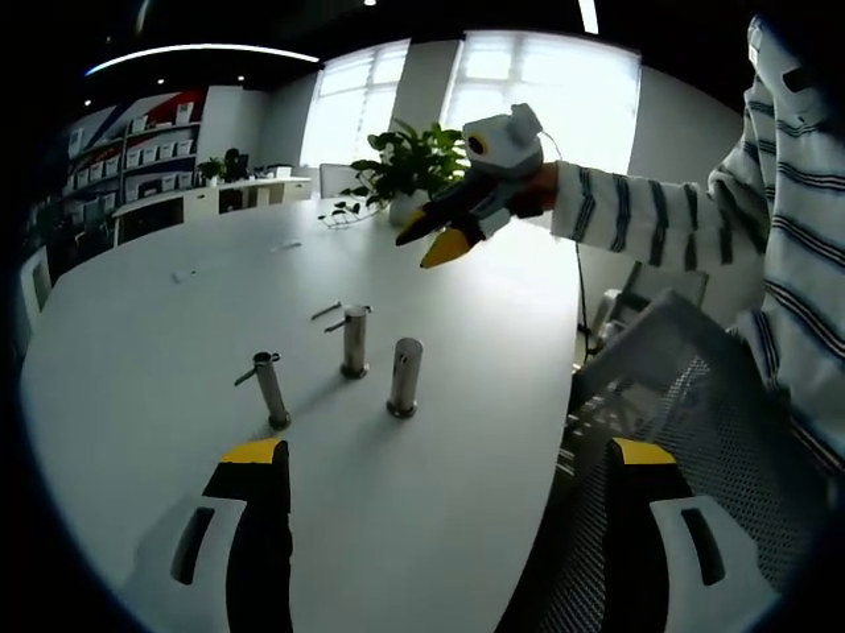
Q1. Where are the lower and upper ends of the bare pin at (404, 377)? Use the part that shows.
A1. (399, 417) and (410, 337)

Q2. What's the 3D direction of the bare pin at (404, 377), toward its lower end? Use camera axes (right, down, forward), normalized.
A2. (-0.14, 0.87, 0.48)

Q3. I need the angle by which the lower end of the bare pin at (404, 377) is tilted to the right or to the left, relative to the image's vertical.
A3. 8° left

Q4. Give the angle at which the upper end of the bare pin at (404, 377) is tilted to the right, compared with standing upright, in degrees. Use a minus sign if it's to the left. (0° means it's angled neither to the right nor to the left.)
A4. -1

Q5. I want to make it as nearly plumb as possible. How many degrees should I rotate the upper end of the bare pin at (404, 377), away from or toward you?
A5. 0°

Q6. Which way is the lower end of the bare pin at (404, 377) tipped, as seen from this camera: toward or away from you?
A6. Away

